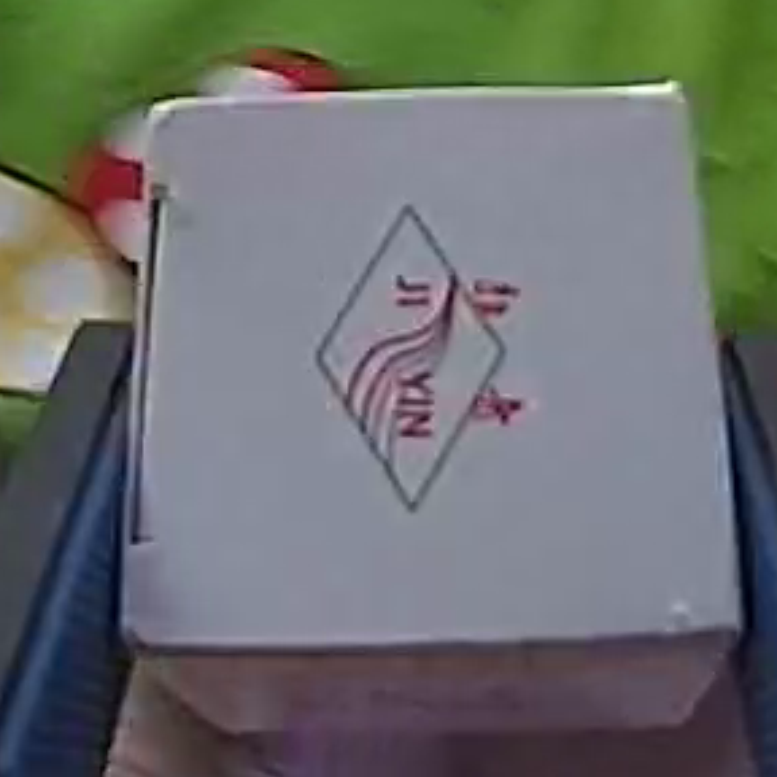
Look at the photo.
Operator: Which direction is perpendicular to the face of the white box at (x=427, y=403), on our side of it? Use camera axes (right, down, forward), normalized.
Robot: [-0.06, -0.35, -0.94]
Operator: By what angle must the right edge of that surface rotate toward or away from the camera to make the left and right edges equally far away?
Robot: turn it 2° away from the camera
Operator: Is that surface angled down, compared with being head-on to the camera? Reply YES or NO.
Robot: NO
